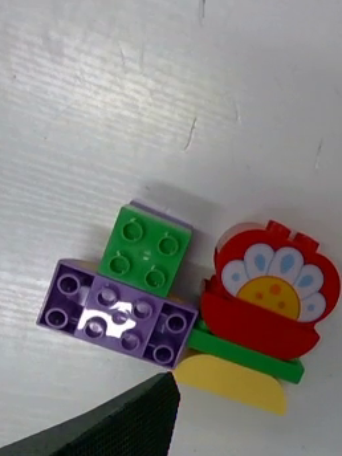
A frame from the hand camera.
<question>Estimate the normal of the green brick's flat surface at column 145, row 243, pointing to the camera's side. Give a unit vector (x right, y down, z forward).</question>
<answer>[0.00, 0.12, -0.99]</answer>
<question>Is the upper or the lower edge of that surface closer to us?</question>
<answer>upper</answer>
